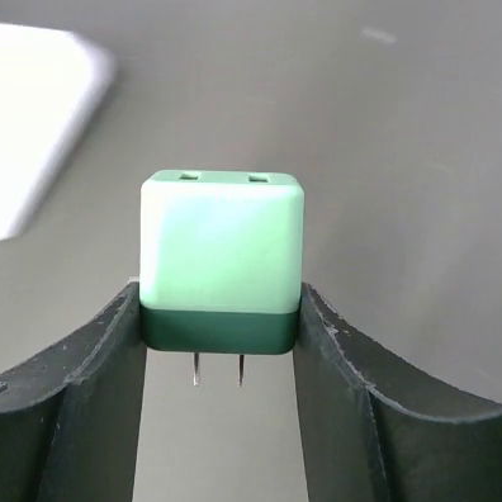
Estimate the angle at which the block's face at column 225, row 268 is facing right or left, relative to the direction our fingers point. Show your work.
Normal (right, down, forward): x=-0.02, y=0.21, z=-0.98
Fingers: x=-0.02, y=-0.80, z=0.61
Result: 4° left

